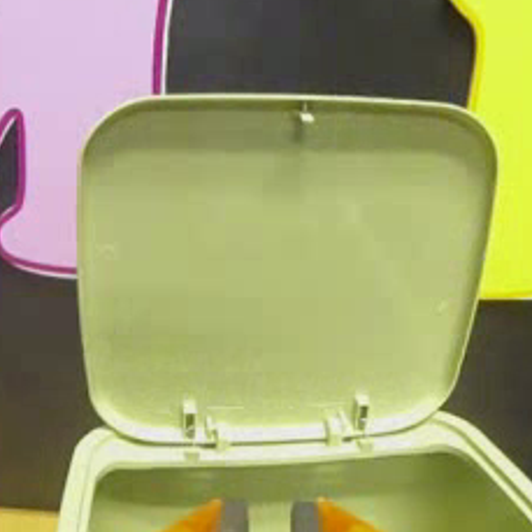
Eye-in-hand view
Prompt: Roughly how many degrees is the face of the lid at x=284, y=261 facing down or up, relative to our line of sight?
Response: 22° down

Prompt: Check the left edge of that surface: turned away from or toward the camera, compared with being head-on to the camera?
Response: Toward

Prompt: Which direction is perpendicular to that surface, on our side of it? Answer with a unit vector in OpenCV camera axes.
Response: [0.14, 0.37, -0.92]

